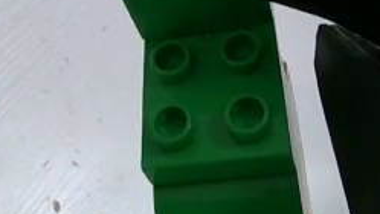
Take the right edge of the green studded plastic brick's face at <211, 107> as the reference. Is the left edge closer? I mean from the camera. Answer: no
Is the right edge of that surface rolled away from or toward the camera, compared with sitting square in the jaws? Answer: toward
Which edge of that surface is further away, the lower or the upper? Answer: upper
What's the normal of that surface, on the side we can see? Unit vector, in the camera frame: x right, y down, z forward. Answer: (-0.22, -0.44, -0.87)
